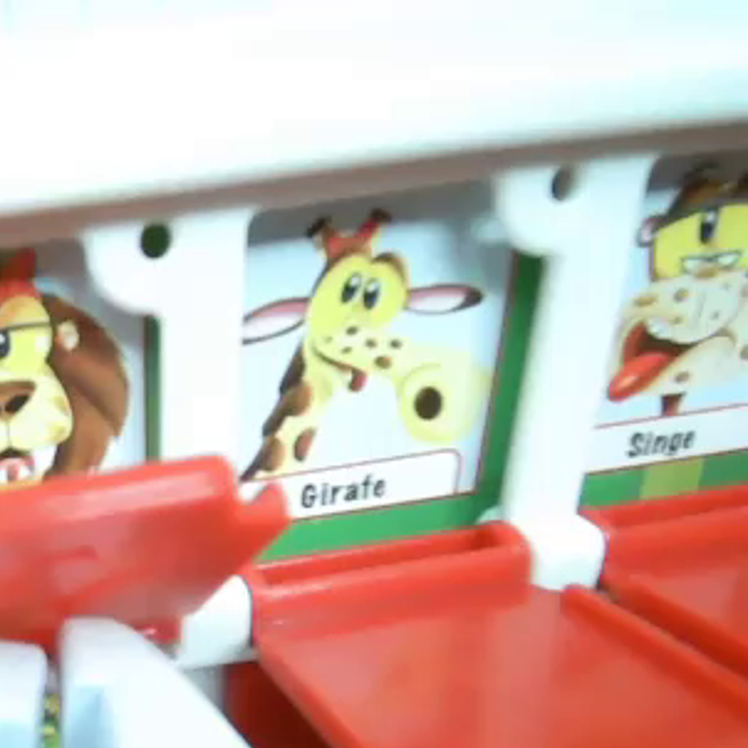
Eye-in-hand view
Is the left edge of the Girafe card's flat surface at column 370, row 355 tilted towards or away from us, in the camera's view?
Towards.
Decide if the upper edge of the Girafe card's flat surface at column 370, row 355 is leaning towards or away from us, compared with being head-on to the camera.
Towards.
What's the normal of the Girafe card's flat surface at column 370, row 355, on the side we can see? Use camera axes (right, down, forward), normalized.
[0.49, 0.27, -0.83]
